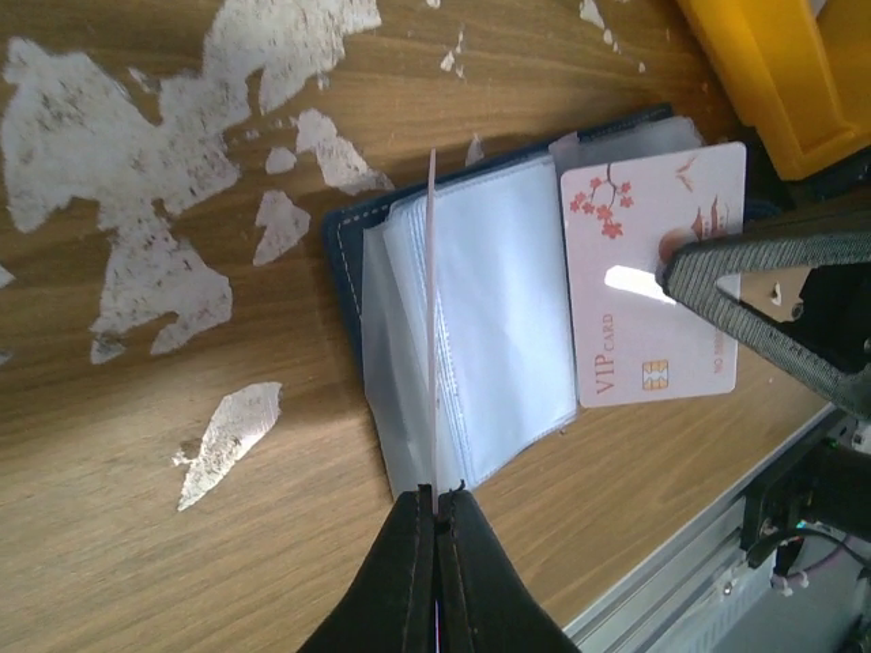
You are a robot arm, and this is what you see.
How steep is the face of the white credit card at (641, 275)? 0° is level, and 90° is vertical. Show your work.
Normal (right, down, forward): [-0.06, 0.38, -0.92]
Up: [0.60, 0.19, -0.77]
Result: 42°.
